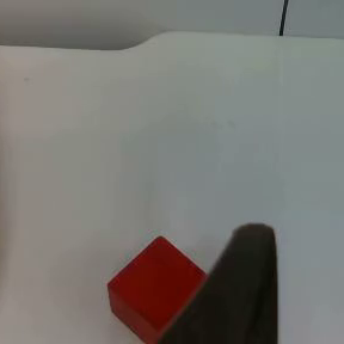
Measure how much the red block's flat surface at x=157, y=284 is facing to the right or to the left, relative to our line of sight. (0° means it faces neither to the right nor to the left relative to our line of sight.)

3° to the left

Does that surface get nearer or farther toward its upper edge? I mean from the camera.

farther

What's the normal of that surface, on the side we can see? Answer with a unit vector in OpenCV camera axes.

(-0.02, -0.56, -0.83)

